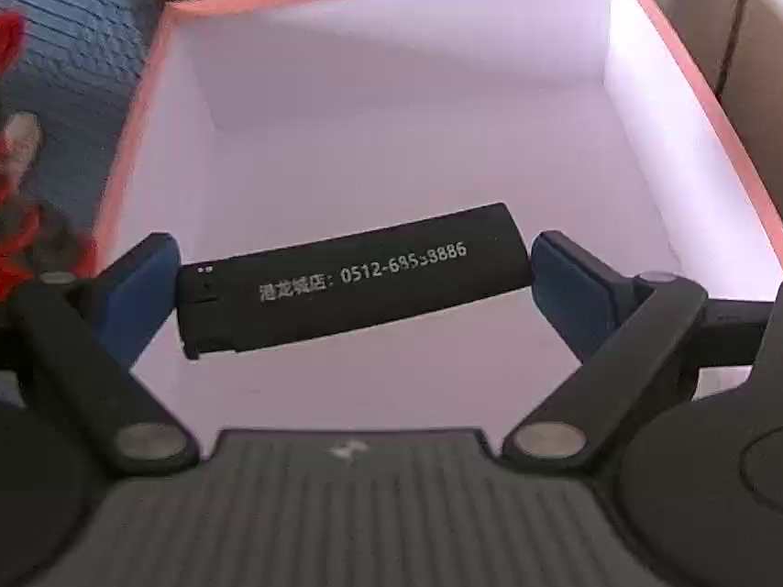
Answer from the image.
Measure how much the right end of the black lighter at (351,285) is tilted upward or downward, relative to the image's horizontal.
13° upward

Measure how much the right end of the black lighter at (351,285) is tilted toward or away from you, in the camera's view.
7° away from me

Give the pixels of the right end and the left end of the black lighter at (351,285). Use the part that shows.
(524,240) and (176,320)

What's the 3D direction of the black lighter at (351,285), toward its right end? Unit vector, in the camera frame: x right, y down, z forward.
[0.96, -0.24, 0.16]

